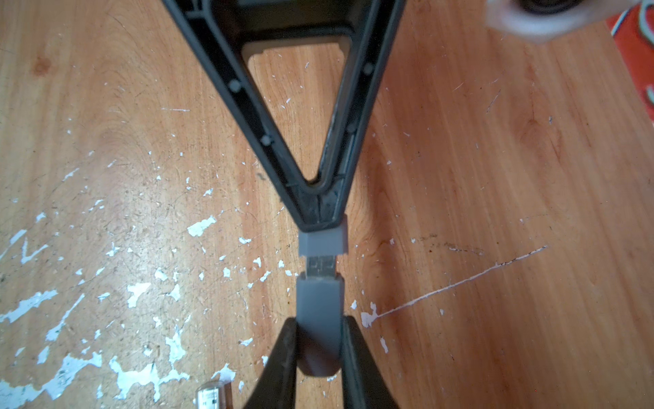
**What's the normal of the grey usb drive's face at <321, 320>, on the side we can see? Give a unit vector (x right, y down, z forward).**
[0.10, 0.03, -0.99]

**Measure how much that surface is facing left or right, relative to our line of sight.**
right by 5°

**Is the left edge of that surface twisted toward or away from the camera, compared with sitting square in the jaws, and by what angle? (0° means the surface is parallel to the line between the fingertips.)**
toward by 4°

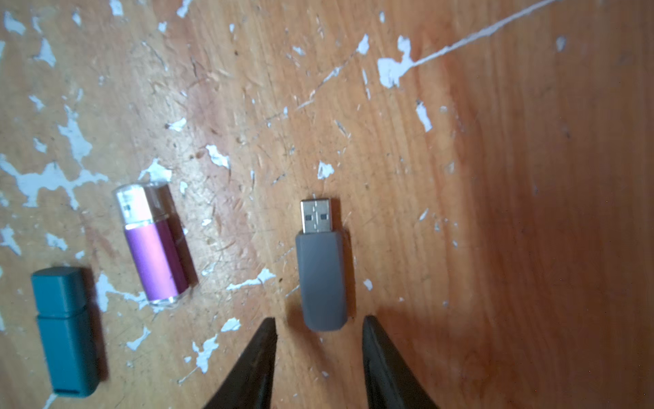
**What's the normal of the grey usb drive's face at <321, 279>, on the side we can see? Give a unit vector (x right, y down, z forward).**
[0.04, 0.16, -0.99]

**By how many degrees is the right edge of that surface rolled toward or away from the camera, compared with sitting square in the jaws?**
away by 1°

